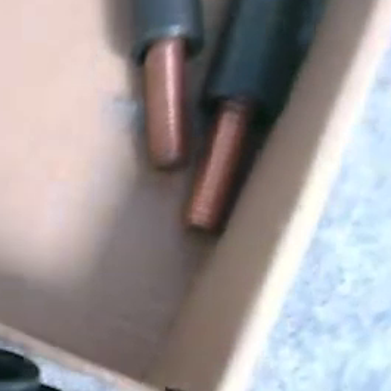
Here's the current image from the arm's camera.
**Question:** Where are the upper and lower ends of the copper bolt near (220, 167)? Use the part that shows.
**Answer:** (239, 101) and (201, 230)

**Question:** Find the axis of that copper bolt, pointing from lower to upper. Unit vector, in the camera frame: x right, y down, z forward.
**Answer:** x=0.25, y=-0.96, z=0.12

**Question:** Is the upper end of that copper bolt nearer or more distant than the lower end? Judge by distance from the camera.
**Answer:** More distant.

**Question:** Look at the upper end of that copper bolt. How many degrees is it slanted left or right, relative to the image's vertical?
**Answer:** Right by 16 degrees.

